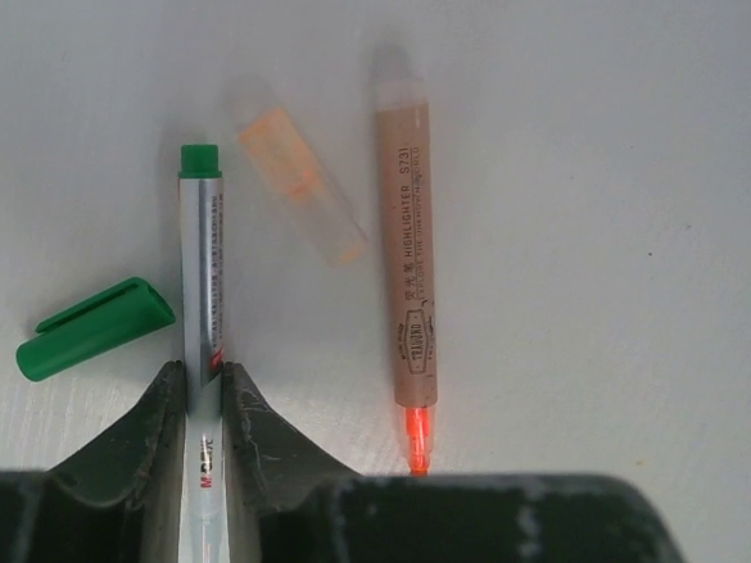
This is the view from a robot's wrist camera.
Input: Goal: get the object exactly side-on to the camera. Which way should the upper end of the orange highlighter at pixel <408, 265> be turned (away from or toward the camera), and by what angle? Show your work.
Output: Ends: upper <396, 47>; lower <419, 475>
Axis, lower to upper (right, down, forward): (-0.07, -0.97, -0.22)
Result: turn it away from the camera by 13 deg
